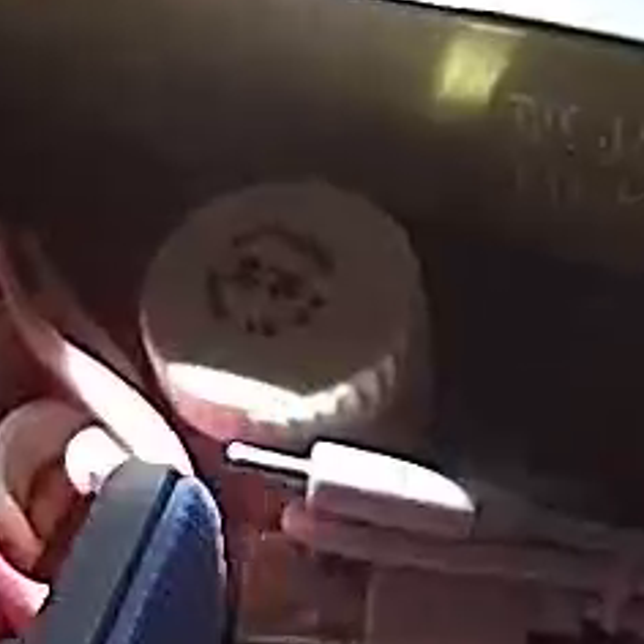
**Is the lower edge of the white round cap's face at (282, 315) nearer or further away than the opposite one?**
Nearer

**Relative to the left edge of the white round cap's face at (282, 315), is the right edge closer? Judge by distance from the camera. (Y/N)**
Y

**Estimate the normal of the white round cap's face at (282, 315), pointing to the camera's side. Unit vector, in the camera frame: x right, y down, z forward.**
x=-0.15, y=-0.54, z=-0.83

